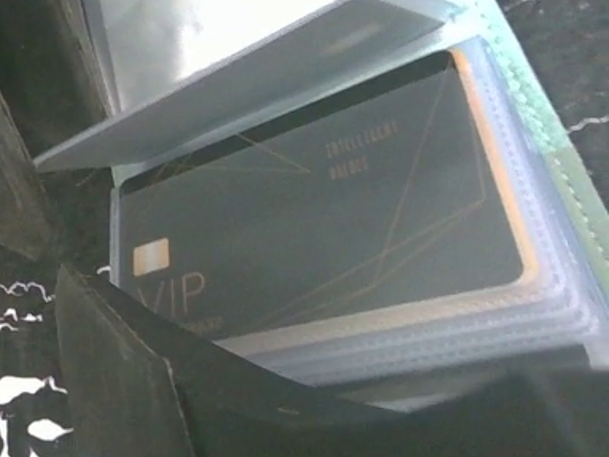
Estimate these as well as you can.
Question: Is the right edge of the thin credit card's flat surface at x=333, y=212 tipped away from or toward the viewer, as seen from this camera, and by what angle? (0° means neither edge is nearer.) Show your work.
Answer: Normal (right, down, forward): x=-0.42, y=-0.15, z=-0.90
Result: toward the viewer by 23 degrees

